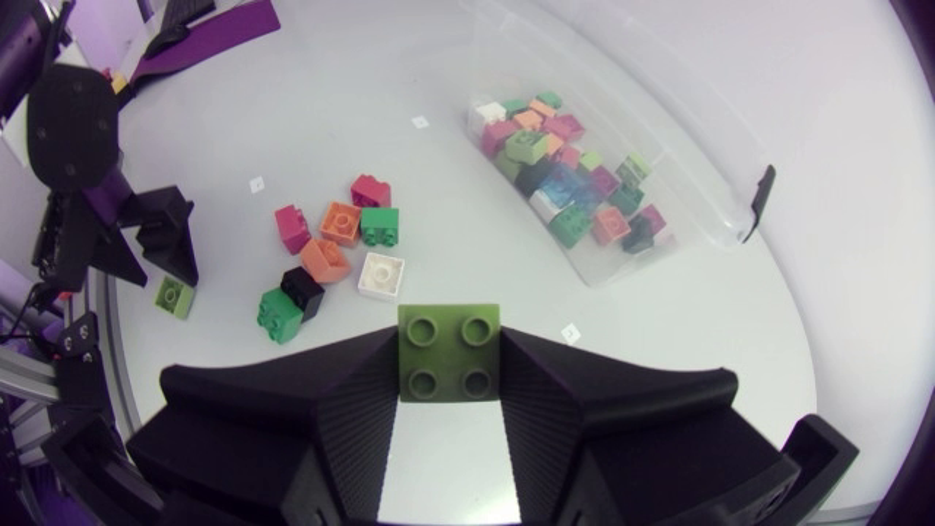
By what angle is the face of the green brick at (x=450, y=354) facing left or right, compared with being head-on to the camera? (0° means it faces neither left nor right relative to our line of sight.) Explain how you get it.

Normal (right, down, forward): (0.05, -0.07, -1.00)
Result: 0°

